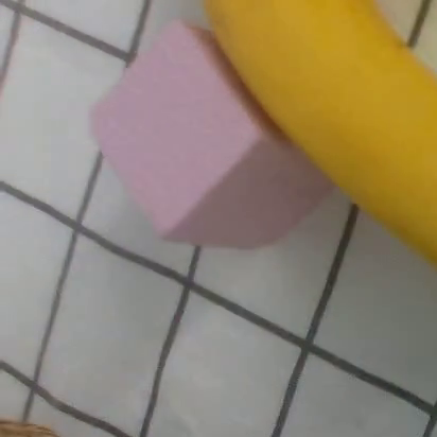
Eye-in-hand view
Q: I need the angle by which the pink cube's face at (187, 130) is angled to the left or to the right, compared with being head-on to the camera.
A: 43° to the left
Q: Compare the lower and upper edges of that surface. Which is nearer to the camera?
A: The lower edge
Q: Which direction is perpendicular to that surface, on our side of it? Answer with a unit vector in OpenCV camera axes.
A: (-0.66, -0.15, -0.74)
